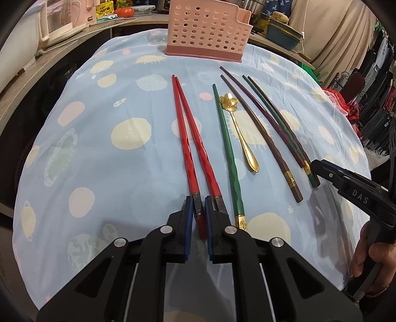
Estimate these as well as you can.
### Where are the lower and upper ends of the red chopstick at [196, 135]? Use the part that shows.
[217, 197] and [174, 74]

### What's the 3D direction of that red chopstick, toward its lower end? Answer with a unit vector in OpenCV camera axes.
x=0.27, y=0.85, z=-0.46

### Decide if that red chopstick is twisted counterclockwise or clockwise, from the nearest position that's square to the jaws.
CCW

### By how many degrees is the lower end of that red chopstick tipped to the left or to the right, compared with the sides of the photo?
right by 19 degrees

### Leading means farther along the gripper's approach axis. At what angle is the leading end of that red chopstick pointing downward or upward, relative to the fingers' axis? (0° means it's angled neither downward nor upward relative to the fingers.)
up by 46 degrees

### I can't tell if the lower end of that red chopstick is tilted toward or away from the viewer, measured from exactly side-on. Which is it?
toward

